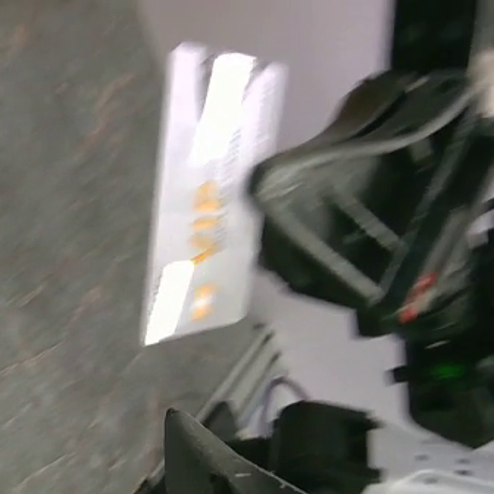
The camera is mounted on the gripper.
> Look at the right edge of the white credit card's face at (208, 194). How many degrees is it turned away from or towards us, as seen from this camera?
Away from us by 50°.
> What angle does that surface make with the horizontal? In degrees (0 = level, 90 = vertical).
33°.
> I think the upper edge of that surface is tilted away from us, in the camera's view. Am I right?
No.
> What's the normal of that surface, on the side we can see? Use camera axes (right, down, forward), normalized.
[0.79, 0.21, -0.57]
